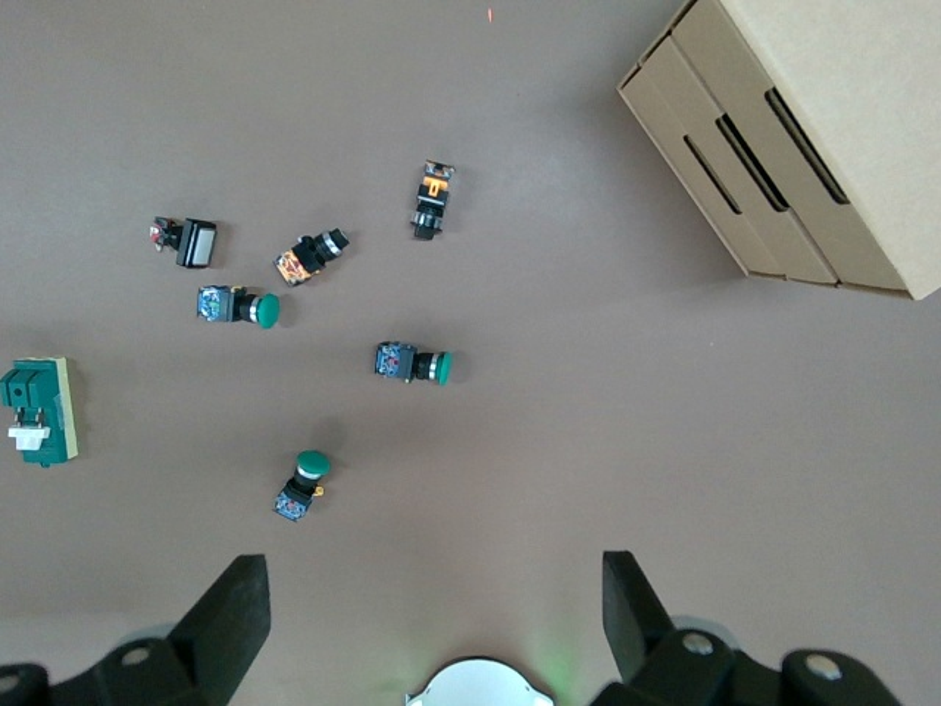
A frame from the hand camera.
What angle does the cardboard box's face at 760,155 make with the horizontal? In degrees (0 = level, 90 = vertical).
90°
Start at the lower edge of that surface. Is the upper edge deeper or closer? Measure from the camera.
Closer
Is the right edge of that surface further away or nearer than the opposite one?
Nearer
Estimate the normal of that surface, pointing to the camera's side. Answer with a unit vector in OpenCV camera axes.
[-0.78, 0.60, 0.15]
